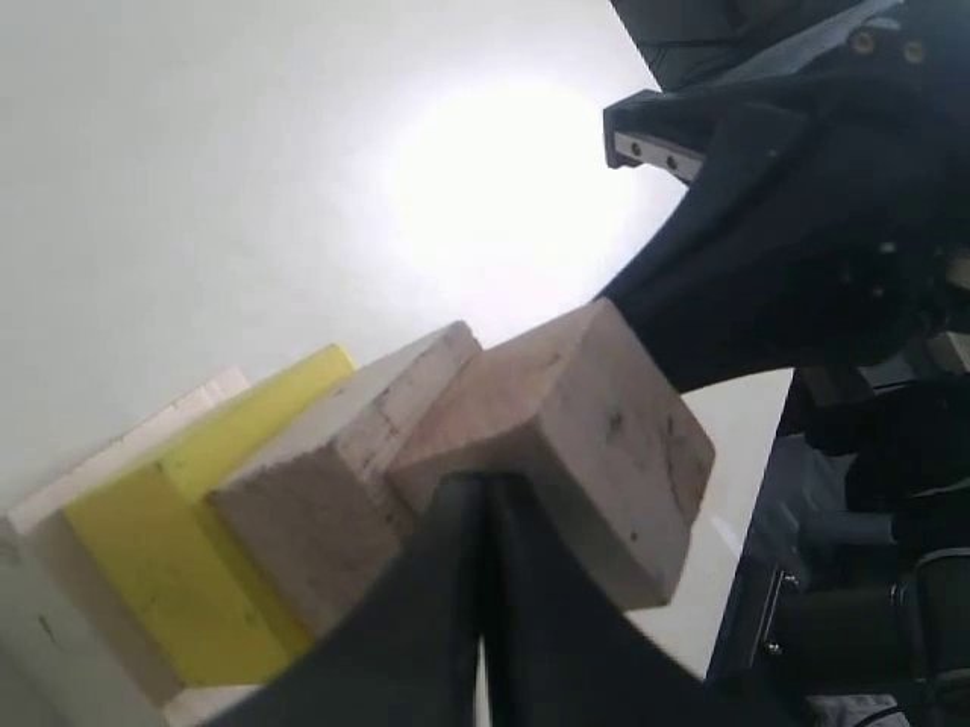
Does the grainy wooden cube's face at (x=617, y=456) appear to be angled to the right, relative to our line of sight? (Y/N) Y
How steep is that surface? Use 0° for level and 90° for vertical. 2°
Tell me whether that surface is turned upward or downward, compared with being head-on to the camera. up
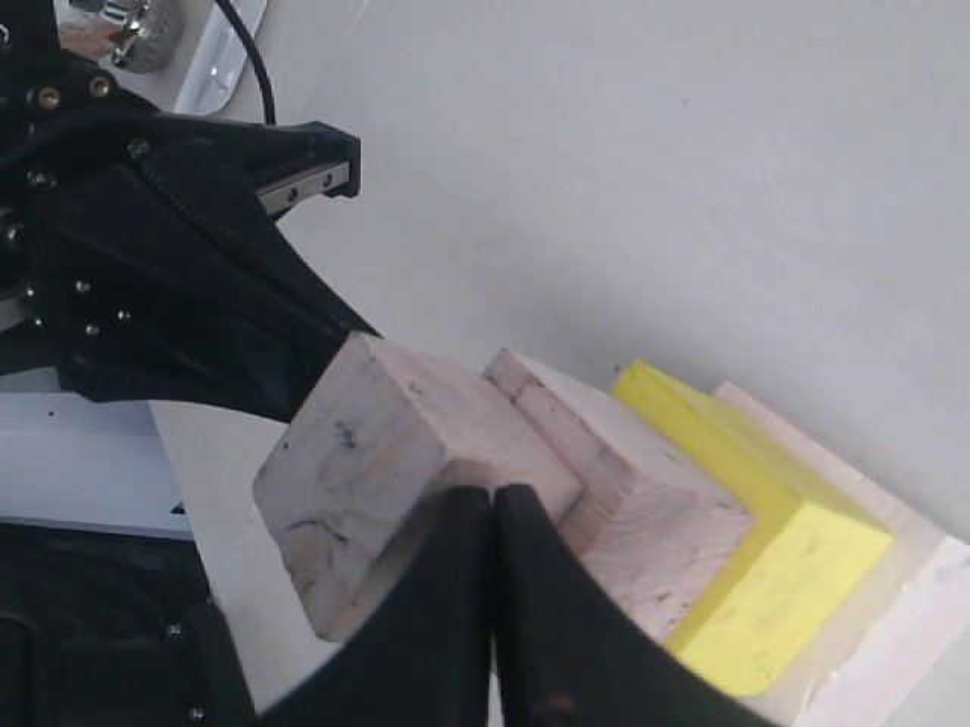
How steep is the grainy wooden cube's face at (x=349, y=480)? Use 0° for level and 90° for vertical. 3°
